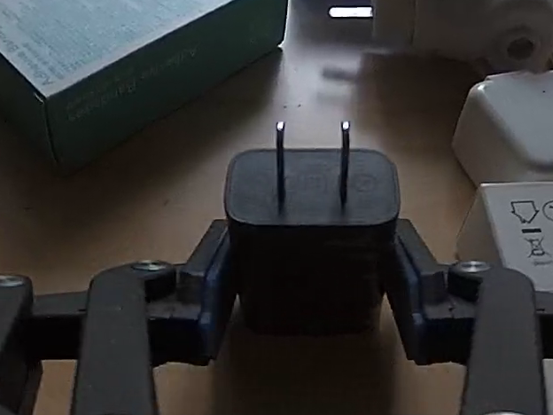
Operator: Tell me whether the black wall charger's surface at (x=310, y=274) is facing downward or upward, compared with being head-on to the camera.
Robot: Down
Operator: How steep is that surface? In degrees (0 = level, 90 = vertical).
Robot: 84°
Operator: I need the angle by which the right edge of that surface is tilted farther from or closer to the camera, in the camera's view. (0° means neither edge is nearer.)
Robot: Closer by 1°
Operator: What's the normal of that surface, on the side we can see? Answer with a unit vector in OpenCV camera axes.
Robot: [-0.05, 0.69, -0.72]
